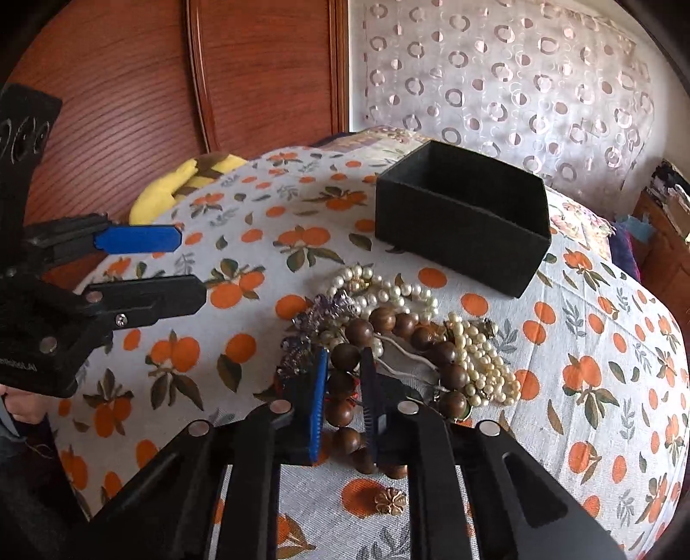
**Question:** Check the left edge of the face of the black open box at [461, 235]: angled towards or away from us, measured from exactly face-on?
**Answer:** away

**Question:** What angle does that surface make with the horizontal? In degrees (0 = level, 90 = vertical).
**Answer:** 88 deg

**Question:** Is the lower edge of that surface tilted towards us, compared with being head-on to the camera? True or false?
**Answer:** false

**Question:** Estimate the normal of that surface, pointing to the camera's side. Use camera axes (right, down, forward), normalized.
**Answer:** (-0.55, 0.64, -0.54)

